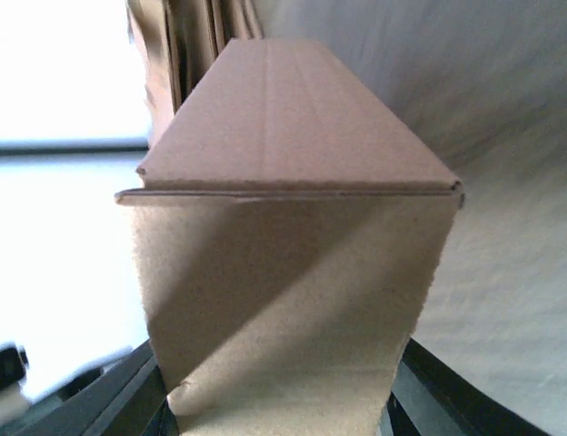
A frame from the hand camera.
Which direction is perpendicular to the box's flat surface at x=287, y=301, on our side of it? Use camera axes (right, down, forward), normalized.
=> (0.03, 0.53, -0.85)
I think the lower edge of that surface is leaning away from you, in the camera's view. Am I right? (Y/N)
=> Y
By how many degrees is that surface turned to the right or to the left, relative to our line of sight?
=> To the right by 3 deg.
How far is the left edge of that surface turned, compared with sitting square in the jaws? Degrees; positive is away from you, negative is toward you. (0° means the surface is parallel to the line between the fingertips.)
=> -1
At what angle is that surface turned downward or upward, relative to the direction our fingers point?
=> Downward by 7 deg.
